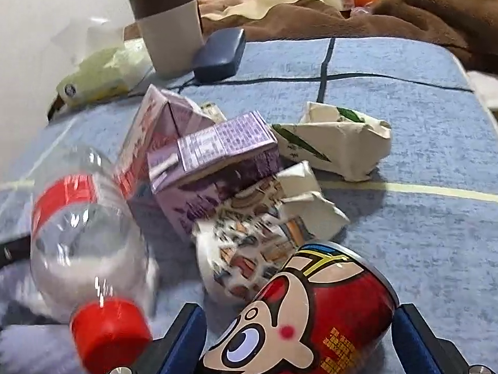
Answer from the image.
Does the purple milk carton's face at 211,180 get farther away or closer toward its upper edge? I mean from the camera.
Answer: Closer.
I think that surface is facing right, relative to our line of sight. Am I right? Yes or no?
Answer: Yes.
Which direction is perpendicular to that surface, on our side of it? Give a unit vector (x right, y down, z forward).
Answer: (0.26, 0.50, -0.82)
